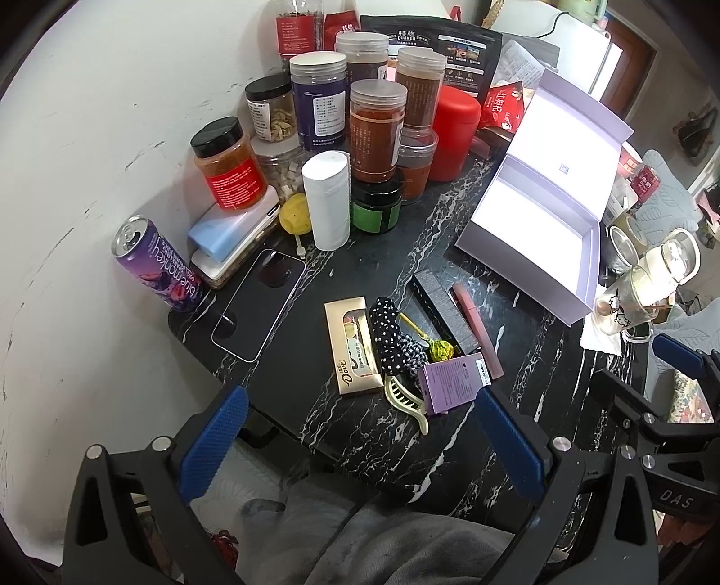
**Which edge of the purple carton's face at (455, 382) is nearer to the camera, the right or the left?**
Left.

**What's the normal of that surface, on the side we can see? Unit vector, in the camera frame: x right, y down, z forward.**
(0.35, -0.46, -0.82)

